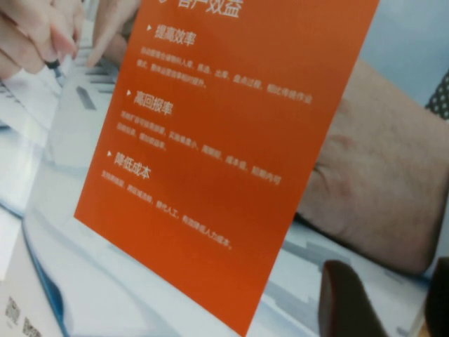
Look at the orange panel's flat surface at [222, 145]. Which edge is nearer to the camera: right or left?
The right edge.
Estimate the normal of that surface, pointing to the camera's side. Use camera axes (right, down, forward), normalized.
[-0.55, -0.10, -0.83]
